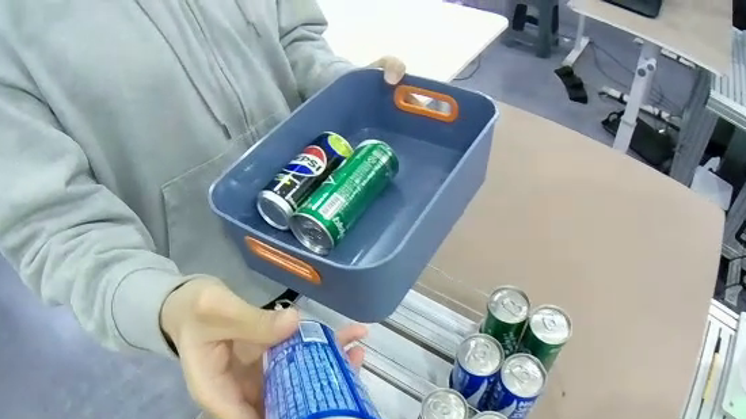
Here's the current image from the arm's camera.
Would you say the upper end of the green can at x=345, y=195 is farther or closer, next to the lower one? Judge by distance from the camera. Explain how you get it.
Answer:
Ends: upper x=388, y=146; lower x=303, y=245
Axis, lower to upper (right, down, forward): (0.50, -0.64, 0.58)
Result: farther
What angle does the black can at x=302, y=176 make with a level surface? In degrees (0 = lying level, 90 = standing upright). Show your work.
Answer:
Ends: upper x=342, y=136; lower x=262, y=217
Axis, lower to upper (right, down, forward): (0.50, -0.62, 0.60)
Up: (-0.06, -0.68, -0.73)
Result: 3 deg
